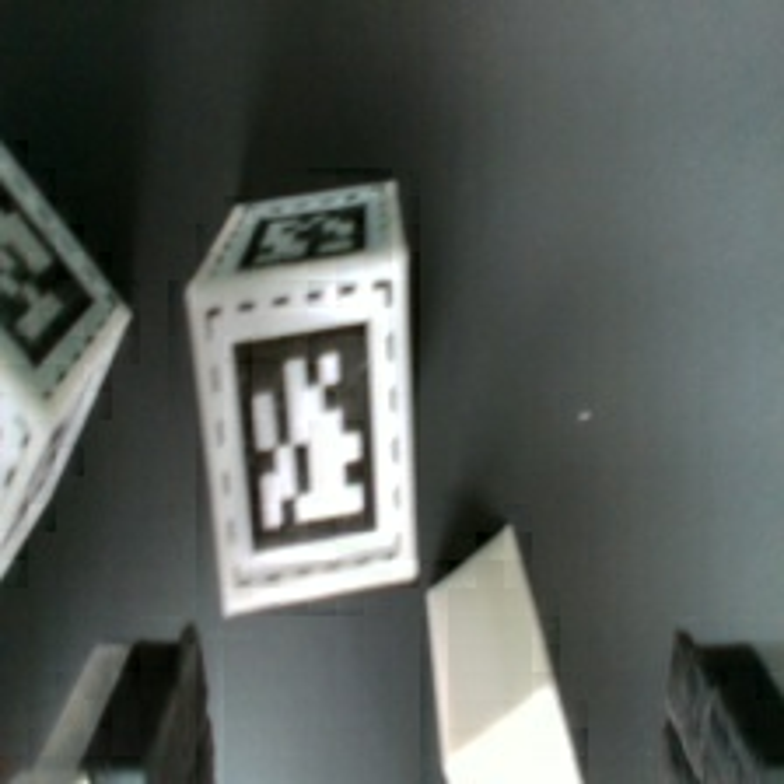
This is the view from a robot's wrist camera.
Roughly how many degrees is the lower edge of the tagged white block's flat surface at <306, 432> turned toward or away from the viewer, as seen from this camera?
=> 24 deg away
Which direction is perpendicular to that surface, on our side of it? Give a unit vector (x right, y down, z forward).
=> x=0.06, y=0.37, z=-0.93
